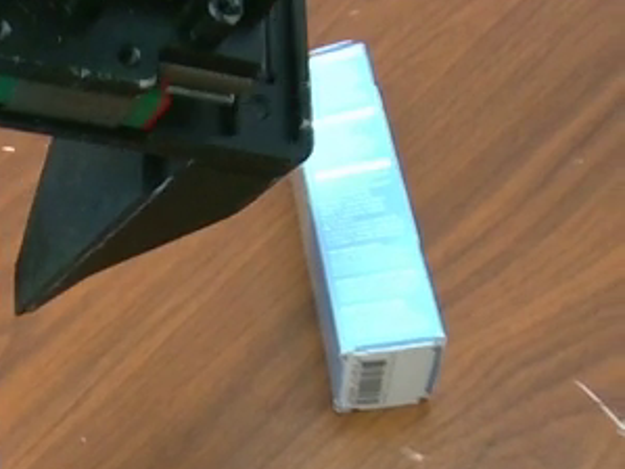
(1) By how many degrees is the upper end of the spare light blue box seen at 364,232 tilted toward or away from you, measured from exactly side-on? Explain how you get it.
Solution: Ends: upper 338,41; lower 386,408
Axis, lower to upper (right, down, forward): (-0.10, -0.73, 0.68)
Result: 44° away
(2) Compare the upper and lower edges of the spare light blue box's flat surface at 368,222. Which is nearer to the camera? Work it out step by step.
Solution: Normal (right, down, forward): (-0.03, -0.69, -0.72)
Result: lower
